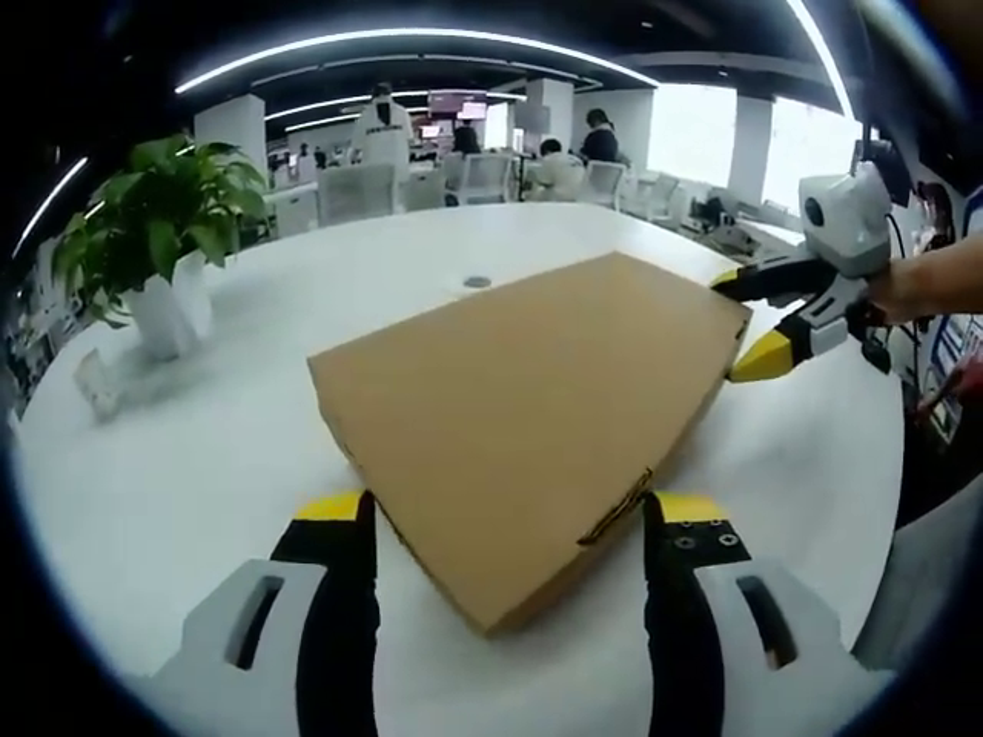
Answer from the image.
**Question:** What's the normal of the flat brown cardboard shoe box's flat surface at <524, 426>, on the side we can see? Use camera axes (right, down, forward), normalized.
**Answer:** (0.02, -0.77, -0.64)

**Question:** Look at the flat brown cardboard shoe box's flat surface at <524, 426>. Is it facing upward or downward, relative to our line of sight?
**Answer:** Up

